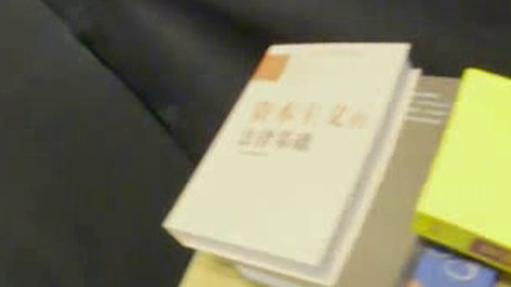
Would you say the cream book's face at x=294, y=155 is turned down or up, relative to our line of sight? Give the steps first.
Normal (right, down, forward): (-0.39, -0.63, -0.67)
Result: Up

